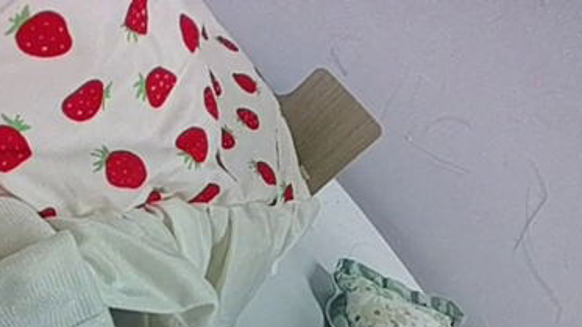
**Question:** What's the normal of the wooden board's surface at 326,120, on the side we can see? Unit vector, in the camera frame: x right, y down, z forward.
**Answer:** [-0.02, -0.05, -1.00]

